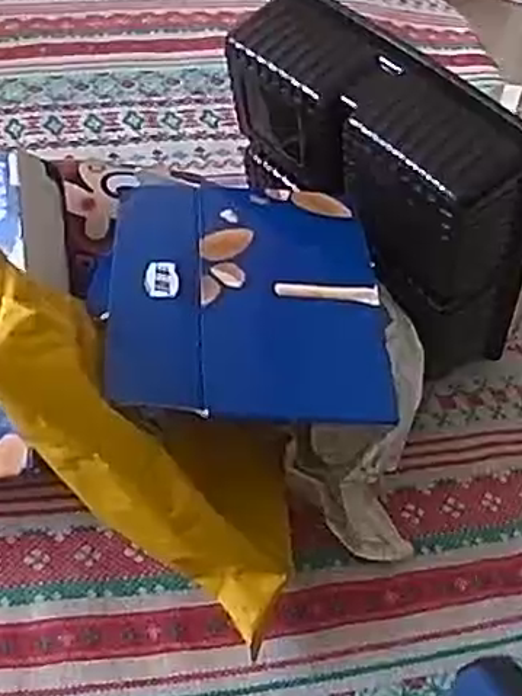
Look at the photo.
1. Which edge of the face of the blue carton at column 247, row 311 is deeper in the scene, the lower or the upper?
upper
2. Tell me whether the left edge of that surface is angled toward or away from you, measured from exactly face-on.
toward
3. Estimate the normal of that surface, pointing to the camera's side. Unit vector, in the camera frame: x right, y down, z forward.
[0.13, -0.69, -0.71]
